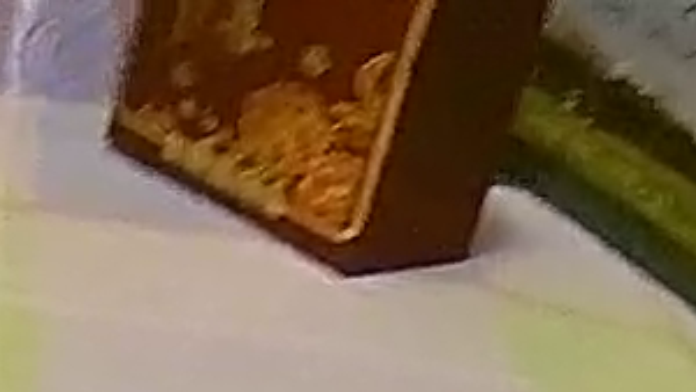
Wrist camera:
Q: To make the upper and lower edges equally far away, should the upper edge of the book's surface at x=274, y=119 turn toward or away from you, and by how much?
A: turn it 6 deg away from me
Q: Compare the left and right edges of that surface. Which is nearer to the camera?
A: the right edge
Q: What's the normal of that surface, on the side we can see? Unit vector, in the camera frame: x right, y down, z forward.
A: [-0.62, 0.10, -0.78]
